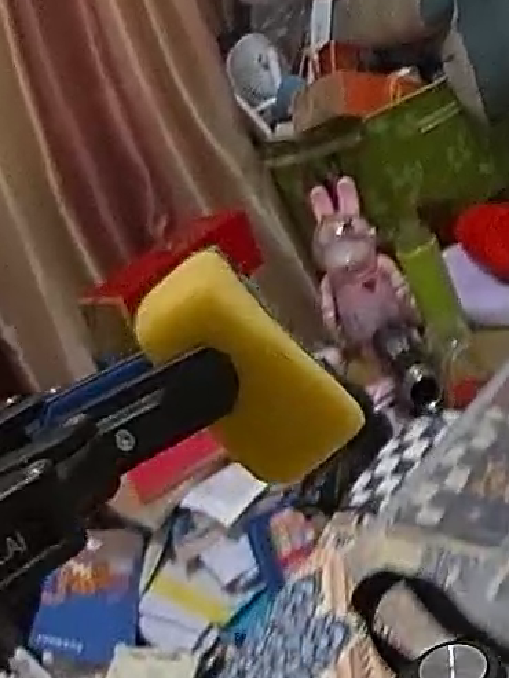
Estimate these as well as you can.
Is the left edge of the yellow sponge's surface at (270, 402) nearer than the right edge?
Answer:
Yes.
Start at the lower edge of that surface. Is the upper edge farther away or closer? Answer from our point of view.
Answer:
Closer.
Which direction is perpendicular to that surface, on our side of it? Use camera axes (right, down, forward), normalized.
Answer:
(0.11, 0.35, -0.93)
